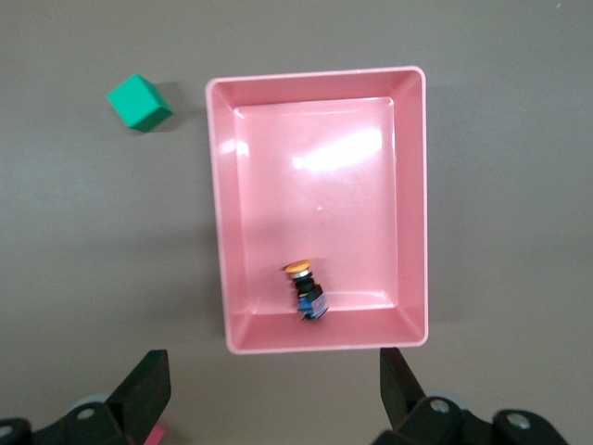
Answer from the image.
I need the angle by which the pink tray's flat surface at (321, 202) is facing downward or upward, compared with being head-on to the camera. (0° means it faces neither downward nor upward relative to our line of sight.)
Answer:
Downward by 4°.
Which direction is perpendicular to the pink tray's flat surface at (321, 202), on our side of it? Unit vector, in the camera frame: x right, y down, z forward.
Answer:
x=-0.04, y=0.13, z=-0.99
